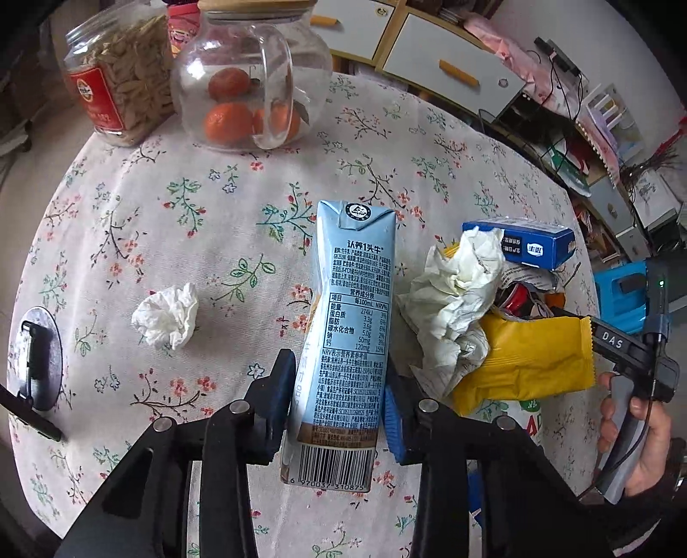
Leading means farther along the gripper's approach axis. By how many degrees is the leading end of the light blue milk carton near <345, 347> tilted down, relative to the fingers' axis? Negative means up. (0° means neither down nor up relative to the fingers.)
-58

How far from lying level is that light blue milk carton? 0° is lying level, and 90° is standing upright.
2°

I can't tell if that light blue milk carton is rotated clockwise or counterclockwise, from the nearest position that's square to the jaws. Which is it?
clockwise

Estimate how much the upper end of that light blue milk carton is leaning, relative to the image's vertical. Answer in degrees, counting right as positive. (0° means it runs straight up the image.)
7

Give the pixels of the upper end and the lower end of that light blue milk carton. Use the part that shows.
<361, 203> and <326, 489>

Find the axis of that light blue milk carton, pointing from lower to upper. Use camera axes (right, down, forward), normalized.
[0.12, -0.94, 0.32]

